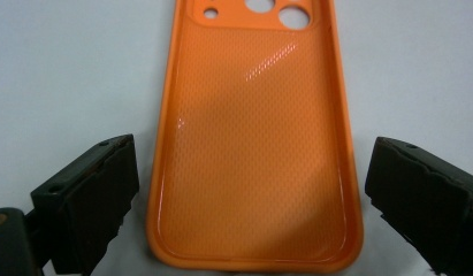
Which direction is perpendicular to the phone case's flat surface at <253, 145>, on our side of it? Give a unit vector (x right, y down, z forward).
x=0.05, y=-0.34, z=-0.94
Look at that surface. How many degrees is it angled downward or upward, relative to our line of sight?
up by 18°
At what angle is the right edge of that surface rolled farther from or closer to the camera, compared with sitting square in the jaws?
farther by 1°
